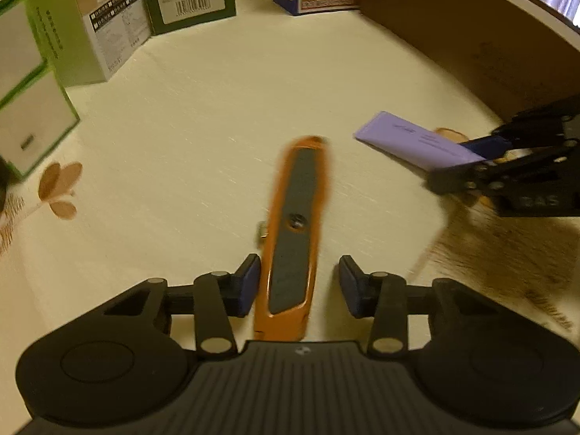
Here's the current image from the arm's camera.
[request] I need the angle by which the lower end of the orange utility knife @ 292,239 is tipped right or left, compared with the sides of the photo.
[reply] 10 deg left
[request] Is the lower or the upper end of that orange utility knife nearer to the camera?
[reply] Lower
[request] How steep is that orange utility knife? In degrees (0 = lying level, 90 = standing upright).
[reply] 5 deg
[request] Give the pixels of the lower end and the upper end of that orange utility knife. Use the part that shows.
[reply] 274,342 and 310,135
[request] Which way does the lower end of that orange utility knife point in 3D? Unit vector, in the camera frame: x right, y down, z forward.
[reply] x=-0.15, y=0.82, z=-0.56
